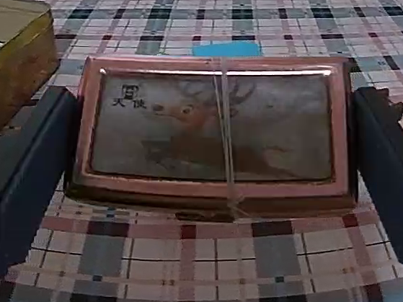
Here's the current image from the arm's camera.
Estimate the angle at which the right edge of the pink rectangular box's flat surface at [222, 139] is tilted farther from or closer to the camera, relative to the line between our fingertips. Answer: 5 deg closer
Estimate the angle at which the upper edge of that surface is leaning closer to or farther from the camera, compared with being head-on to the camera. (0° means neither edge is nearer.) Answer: 16 deg farther
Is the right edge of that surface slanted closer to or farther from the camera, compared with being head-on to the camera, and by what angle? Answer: 3 deg closer
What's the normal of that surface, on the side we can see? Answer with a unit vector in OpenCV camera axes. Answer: x=-0.10, y=-0.25, z=-0.96
